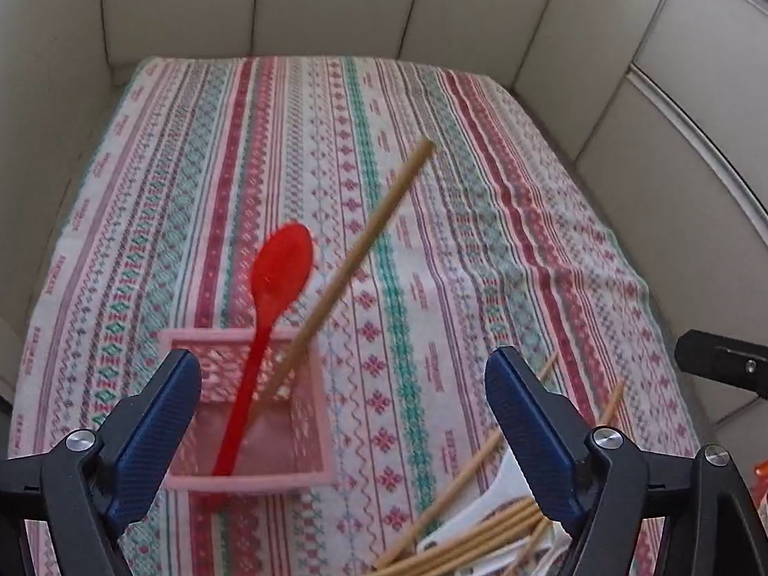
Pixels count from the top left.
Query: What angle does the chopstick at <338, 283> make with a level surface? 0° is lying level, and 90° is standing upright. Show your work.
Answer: Ends: upper <429, 139>; lower <246, 426>
Axis, lower to upper (right, down, forward): (0.54, -0.81, -0.22)
Up: (0.24, -0.55, -0.80)
Result: 49°
